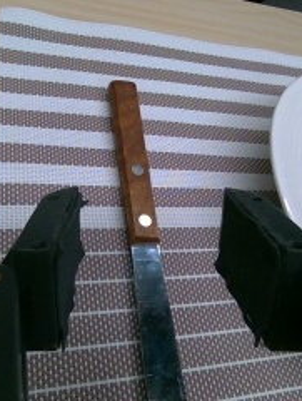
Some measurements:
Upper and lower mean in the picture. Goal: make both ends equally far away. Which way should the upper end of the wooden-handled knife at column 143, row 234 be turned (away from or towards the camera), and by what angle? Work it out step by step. Ends: upper column 121, row 80; lower column 166, row 400
Axis, lower to upper (right, down, forward): [-0.14, -0.88, 0.45]
Result: Turn it towards the camera by 26 degrees.
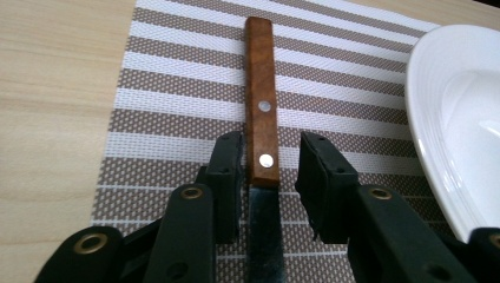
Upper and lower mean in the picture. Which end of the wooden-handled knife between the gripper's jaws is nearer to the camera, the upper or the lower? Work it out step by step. Ends: lower column 265, row 281; upper column 259, row 16
Axis, upper to lower (right, down, forward): [0.00, 0.92, -0.40]
Result: The lower end.
